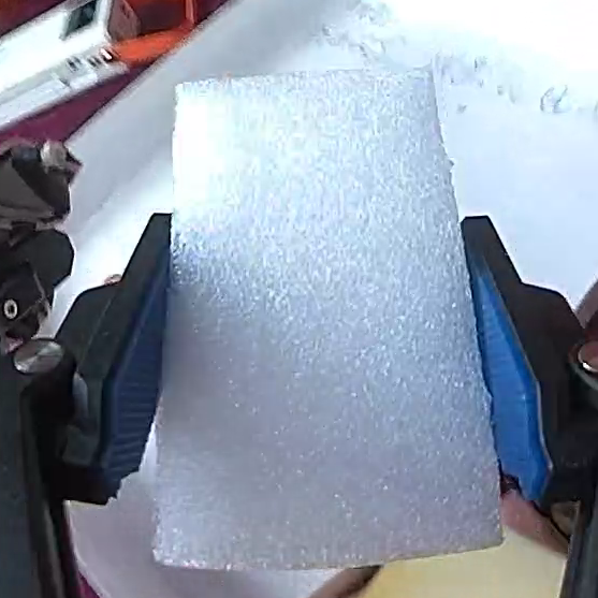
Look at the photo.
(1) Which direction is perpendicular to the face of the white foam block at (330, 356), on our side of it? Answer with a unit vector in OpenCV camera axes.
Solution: (-0.04, -0.29, -0.96)
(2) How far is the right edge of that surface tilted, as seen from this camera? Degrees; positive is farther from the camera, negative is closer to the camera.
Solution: 0
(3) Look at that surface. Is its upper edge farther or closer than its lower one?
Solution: farther
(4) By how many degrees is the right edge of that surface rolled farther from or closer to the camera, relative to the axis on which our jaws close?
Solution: closer by 1 deg
